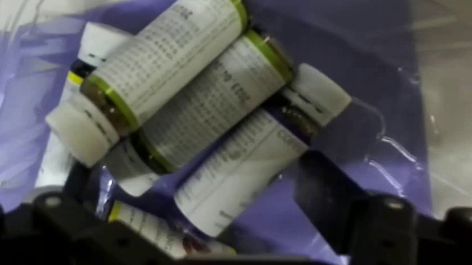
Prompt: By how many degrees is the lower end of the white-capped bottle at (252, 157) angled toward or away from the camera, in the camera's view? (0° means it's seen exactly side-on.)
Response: 2° away

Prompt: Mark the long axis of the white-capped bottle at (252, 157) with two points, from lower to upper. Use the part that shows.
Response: (180, 231) and (330, 78)

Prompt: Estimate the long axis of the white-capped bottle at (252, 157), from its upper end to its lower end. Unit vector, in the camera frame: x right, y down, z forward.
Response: [-0.68, 0.73, 0.01]

